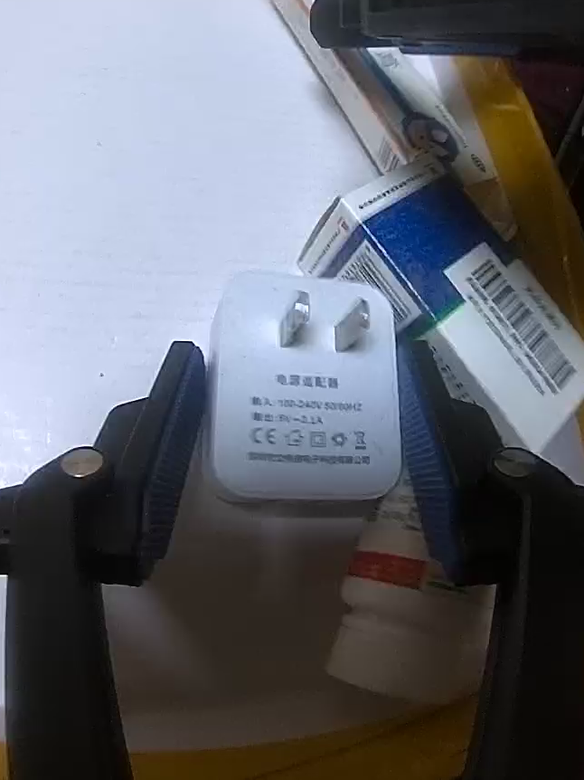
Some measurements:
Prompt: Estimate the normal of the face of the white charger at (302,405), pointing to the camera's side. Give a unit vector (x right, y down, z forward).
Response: [0.20, -0.15, -0.97]

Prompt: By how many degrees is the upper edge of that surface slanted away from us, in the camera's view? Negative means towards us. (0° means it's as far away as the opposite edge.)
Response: 7

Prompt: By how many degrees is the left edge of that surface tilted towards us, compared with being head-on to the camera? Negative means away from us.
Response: 13

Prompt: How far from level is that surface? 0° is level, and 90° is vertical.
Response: 7°

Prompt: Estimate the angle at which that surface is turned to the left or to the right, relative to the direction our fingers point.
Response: to the right by 14°

